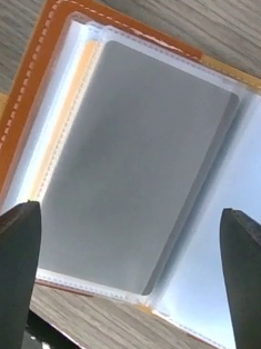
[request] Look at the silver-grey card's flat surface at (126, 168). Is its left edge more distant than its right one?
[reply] No.
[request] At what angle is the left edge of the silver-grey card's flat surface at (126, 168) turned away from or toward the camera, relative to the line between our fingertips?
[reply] Toward the camera by 13°.
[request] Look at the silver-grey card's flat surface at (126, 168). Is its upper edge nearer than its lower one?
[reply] Yes.
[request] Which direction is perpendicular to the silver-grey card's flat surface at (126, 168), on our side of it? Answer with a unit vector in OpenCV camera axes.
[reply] (0.21, 0.31, -0.93)
